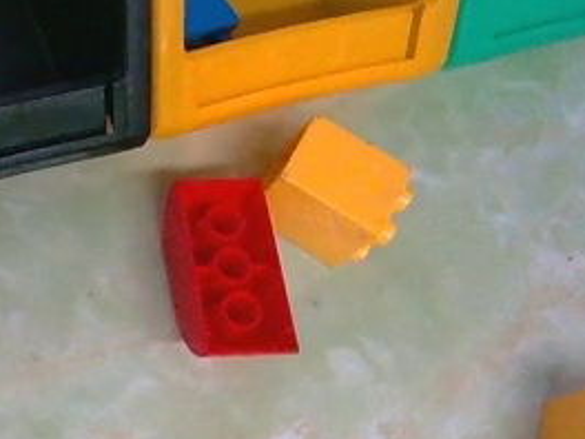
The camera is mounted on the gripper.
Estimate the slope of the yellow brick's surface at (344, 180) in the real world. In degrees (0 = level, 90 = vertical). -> 0°.
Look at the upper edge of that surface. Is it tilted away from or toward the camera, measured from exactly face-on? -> Away from the camera.
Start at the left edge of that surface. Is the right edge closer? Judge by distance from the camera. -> No.
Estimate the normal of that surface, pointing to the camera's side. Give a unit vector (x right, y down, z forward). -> x=0.43, y=-0.39, z=-0.81
